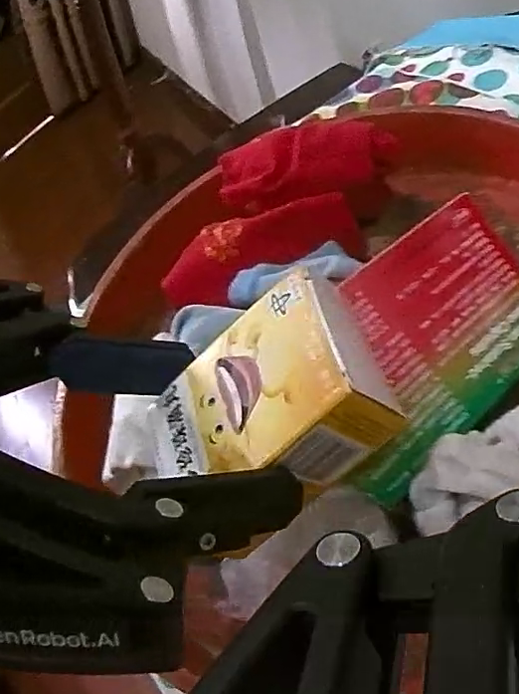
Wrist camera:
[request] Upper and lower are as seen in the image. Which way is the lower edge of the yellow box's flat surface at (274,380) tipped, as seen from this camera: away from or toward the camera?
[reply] Toward
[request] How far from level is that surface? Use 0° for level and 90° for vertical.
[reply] 19 degrees
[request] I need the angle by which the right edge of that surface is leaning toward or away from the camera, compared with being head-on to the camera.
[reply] 45 degrees toward
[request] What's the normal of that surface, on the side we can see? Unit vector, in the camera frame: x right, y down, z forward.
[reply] (-0.68, -0.38, -0.63)
